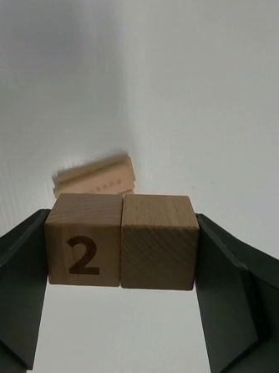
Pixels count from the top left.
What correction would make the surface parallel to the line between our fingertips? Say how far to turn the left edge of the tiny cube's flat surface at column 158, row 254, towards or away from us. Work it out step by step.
Normal (right, down, forward): (0.00, 0.38, -0.92)
Line between the fingertips: (1.00, -0.01, 0.05)
Result: Turn it 3° towards us
